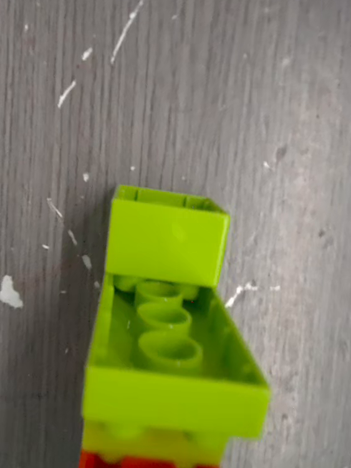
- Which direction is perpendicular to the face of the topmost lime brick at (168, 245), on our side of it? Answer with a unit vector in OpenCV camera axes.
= [0.12, -0.01, -0.99]
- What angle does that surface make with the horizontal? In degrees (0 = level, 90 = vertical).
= 1°
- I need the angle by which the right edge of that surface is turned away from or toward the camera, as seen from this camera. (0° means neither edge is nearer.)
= Away by 6°
